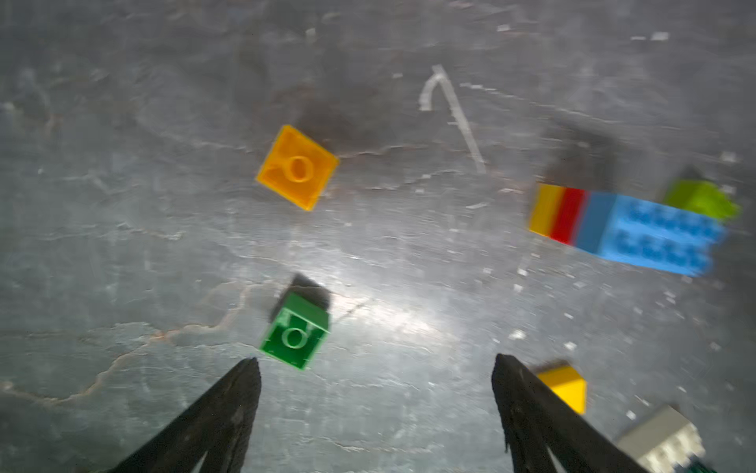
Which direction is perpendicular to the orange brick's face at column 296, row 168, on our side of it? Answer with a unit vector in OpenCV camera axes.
(0.18, 0.27, -0.95)
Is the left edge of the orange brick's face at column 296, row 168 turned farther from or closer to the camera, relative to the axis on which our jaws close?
Closer
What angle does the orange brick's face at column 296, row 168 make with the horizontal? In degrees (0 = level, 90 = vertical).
3 degrees
